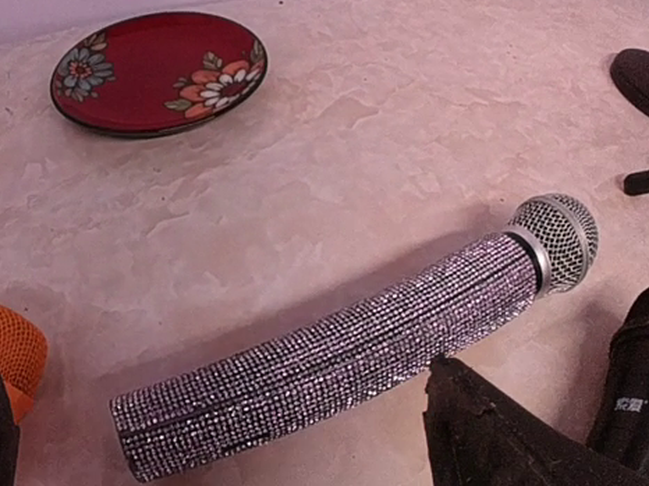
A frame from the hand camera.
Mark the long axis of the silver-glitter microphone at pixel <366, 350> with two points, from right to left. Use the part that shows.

<592, 217> and <120, 443>

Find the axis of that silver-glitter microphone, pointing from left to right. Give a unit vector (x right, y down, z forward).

[0.89, -0.35, 0.30]

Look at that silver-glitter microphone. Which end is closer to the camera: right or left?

left

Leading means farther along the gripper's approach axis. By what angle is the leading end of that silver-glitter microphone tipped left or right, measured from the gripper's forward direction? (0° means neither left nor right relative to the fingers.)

74 degrees right

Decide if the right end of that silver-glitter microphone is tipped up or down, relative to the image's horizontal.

up

